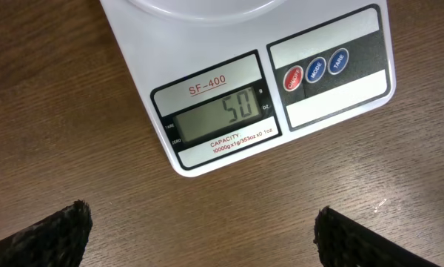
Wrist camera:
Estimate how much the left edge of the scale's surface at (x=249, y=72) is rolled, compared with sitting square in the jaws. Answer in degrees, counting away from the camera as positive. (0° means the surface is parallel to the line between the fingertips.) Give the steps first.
Normal (right, down, forward): [0.12, 0.26, -0.96]
Line between the fingertips: [1.00, 0.01, 0.06]
Result: -3
